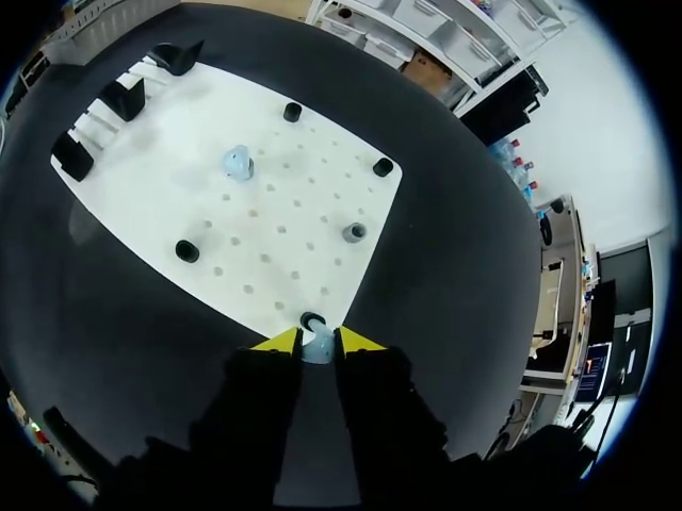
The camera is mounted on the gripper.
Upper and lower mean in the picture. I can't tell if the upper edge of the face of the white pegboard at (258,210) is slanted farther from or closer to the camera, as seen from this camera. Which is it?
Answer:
Farther
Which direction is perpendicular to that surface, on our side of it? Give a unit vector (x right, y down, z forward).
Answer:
[0.39, -0.15, -0.91]
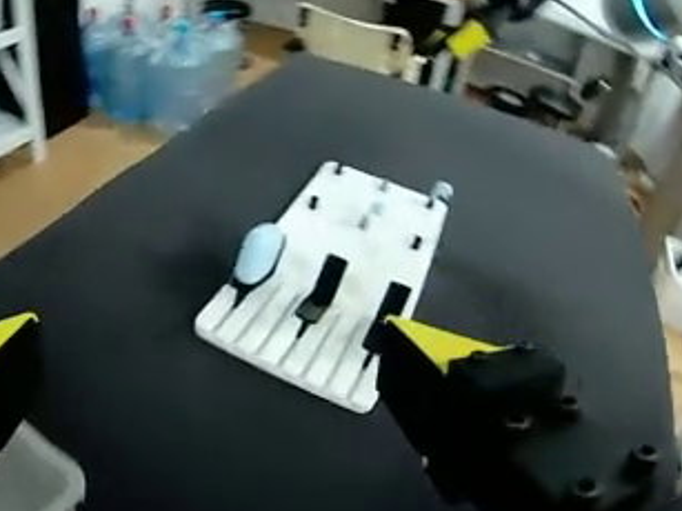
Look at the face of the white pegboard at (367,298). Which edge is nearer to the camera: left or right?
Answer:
Left
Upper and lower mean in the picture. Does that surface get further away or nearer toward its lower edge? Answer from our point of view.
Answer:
Nearer
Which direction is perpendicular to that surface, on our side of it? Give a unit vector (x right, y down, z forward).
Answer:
[0.21, -0.72, -0.67]
